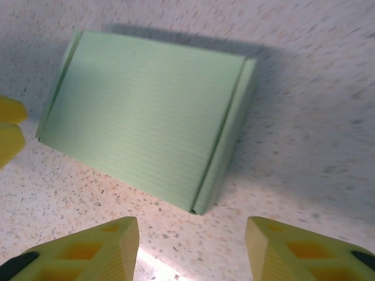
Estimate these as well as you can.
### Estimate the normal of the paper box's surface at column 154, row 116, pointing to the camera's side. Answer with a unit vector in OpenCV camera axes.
x=-0.33, y=-0.17, z=-0.93

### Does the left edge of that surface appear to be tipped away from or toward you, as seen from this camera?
Away.

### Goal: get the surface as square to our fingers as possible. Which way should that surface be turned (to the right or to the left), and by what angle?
Turn it right by 22 degrees.

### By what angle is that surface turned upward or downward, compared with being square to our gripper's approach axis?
Up by 36 degrees.

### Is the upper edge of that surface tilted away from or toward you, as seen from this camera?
Away.

